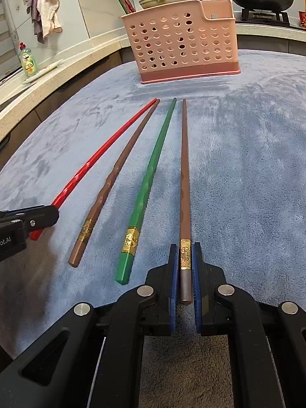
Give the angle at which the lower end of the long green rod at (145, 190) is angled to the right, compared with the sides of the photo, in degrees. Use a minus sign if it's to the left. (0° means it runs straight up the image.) -16
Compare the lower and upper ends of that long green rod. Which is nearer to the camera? Lower
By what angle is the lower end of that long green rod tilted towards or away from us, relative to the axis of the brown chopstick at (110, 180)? 3° towards
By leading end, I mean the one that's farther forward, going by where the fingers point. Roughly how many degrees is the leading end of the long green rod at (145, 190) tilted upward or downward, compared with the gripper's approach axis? 38° up
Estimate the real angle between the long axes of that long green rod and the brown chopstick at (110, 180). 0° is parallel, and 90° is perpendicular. 5°
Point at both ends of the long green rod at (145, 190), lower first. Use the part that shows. (120, 284) and (175, 98)
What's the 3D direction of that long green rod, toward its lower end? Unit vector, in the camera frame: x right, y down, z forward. [-0.20, 0.80, -0.56]
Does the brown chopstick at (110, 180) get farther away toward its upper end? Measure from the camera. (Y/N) Y
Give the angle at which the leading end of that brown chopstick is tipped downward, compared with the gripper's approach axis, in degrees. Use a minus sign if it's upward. -39
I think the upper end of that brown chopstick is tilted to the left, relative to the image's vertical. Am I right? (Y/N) N
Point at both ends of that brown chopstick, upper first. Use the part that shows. (159, 99) and (72, 266)
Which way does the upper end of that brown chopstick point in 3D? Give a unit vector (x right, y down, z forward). [0.27, -0.80, 0.53]
